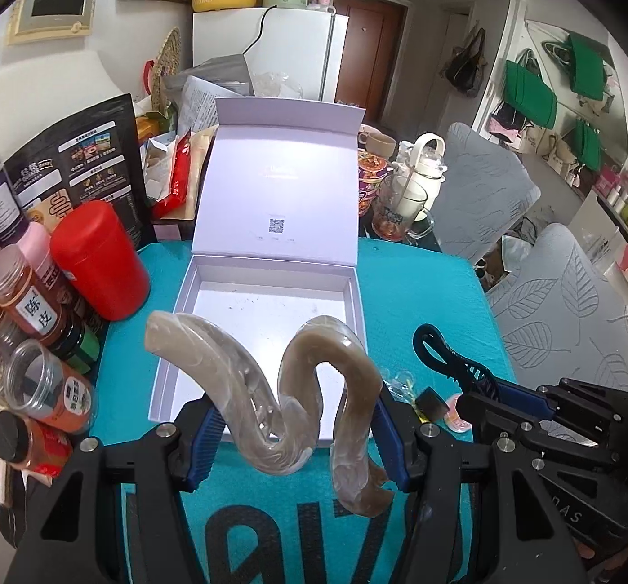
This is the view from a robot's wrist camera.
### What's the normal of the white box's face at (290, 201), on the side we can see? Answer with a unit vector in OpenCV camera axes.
x=0.13, y=-0.10, z=-0.99

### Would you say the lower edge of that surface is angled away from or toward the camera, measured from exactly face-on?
toward

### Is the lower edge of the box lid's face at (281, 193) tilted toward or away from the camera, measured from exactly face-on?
toward

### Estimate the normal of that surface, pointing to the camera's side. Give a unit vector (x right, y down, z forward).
x=0.13, y=-0.11, z=-0.99

